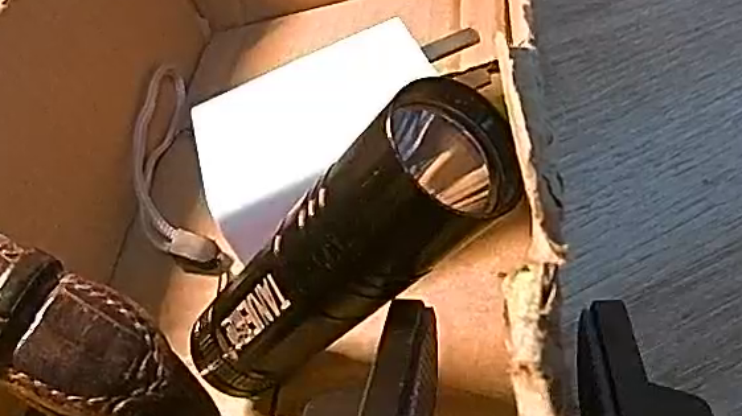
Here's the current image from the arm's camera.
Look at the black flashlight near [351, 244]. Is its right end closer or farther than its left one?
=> closer
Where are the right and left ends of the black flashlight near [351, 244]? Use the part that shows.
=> [496, 109] and [206, 379]
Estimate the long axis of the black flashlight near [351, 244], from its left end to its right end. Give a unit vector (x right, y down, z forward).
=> x=0.51, y=-0.49, z=-0.70
